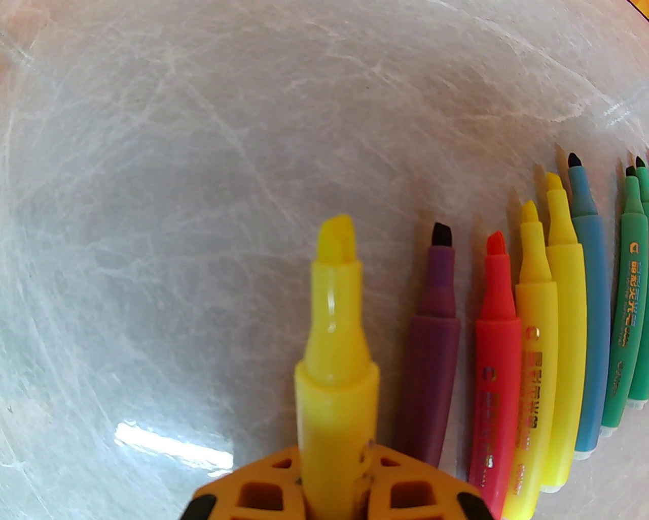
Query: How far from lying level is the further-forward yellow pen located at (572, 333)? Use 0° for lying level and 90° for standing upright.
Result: 4 degrees.
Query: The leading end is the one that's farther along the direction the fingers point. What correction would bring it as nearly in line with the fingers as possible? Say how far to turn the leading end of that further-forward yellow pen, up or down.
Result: Turn it down by 59 degrees.
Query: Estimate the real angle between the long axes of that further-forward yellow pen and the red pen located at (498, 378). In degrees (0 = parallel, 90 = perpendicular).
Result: 3 degrees.
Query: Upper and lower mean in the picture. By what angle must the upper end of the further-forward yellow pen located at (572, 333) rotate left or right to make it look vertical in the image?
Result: Turn it right by 1 degree.
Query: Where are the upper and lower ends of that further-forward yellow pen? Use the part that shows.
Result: (550, 173) and (555, 492)
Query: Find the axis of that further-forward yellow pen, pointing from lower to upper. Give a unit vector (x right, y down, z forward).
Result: (-0.09, -0.99, 0.12)
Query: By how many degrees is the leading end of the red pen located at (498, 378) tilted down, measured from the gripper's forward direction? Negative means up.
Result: -61
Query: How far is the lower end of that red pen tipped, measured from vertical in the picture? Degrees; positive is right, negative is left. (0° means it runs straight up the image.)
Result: -3
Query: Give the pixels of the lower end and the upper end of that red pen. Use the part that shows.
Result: (480, 519) and (493, 232)
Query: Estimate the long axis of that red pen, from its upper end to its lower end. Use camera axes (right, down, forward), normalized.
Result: (0.06, 0.99, -0.08)
